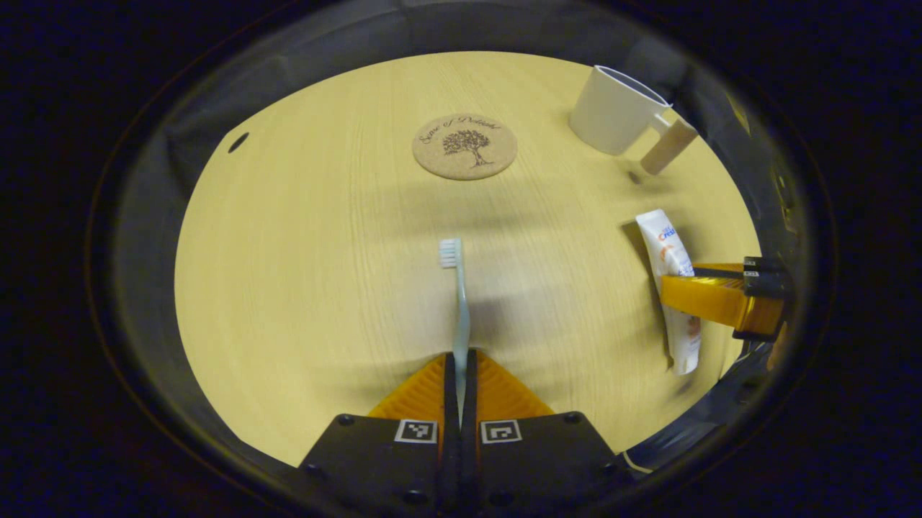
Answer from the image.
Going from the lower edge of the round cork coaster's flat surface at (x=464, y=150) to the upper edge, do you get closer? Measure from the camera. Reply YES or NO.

NO

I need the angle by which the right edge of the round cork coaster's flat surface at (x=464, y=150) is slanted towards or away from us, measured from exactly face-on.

1° away from us.

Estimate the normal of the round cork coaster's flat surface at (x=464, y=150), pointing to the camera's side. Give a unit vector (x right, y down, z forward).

x=0.00, y=-0.23, z=-0.97

